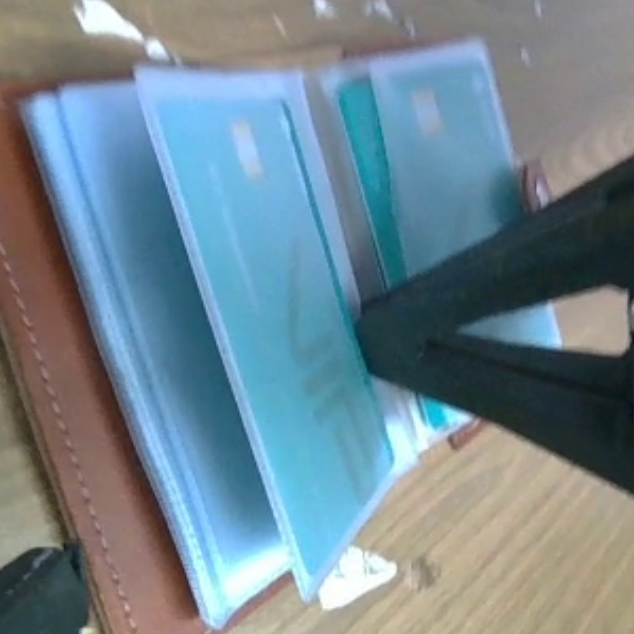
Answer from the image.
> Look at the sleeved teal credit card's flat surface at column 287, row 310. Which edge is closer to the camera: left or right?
Left
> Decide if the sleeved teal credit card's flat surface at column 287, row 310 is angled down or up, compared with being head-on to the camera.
Up
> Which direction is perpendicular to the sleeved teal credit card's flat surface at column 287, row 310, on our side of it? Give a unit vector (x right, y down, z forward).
[0.85, -0.20, -0.48]
